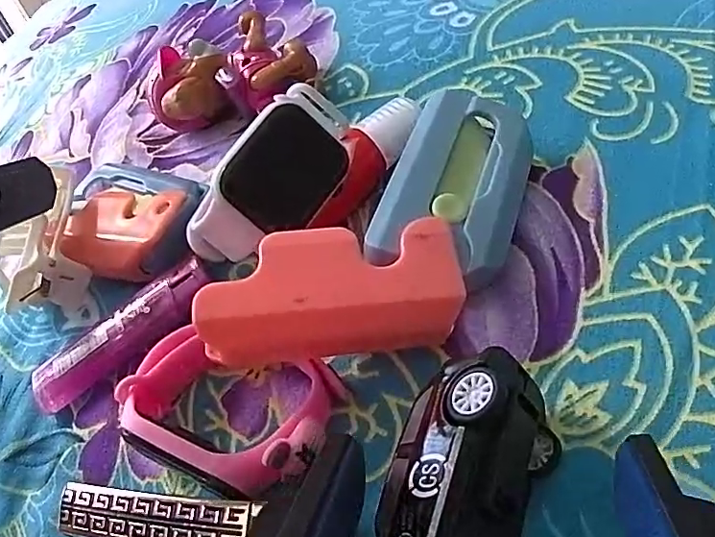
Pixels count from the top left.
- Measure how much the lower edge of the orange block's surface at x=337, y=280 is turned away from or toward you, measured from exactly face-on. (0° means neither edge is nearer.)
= toward by 30°
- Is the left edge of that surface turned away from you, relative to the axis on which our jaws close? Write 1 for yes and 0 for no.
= 0
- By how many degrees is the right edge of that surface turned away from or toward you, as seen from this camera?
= away by 1°
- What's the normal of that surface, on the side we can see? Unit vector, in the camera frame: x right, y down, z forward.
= (0.04, -0.52, -0.85)
